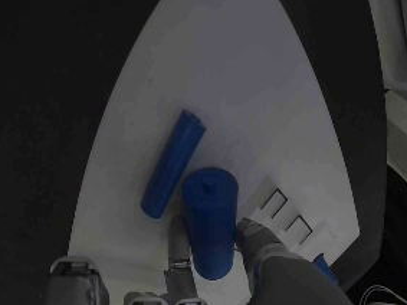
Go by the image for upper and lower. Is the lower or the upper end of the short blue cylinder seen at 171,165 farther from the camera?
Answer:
the lower end
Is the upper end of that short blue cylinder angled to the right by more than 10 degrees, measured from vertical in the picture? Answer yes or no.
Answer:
yes
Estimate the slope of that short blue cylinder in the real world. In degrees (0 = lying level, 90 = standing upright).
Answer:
1 degree
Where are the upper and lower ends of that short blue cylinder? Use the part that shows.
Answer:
196,116 and 148,215
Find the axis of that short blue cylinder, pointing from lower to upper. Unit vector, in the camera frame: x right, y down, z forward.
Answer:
x=0.56, y=-0.81, z=-0.16
